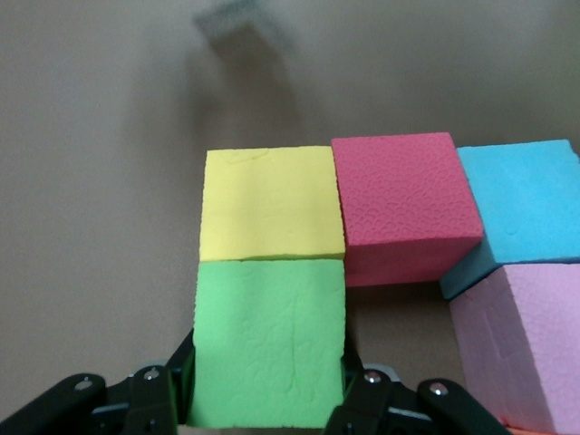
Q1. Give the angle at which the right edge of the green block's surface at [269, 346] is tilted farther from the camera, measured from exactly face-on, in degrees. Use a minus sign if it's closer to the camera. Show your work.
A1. Normal (right, down, forward): (-0.01, -0.41, -0.91)
Result: -4

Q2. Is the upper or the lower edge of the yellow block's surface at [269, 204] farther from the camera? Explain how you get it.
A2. Normal (right, down, forward): (-0.01, -0.48, -0.87)
Result: upper

